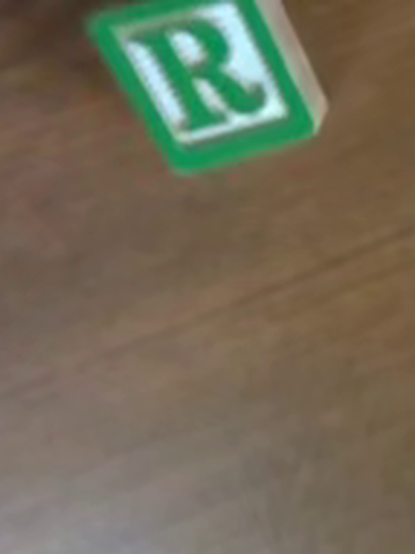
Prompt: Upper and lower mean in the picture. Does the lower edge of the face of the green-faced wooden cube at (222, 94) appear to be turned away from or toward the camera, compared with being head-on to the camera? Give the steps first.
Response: Normal (right, down, forward): [-0.16, 0.38, -0.91]
Result: away

